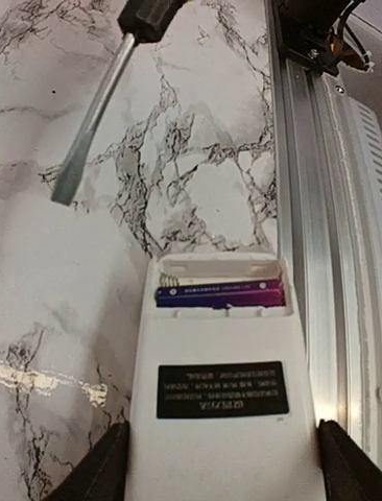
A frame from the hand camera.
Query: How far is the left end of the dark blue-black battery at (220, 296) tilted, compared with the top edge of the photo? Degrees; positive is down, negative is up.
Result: 2
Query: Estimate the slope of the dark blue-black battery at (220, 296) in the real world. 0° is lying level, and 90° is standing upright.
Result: 25 deg
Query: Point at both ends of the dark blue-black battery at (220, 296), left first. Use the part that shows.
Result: (155, 298) and (285, 293)
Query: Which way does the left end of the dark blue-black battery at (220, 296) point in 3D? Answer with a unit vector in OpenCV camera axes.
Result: [-0.99, 0.04, 0.10]
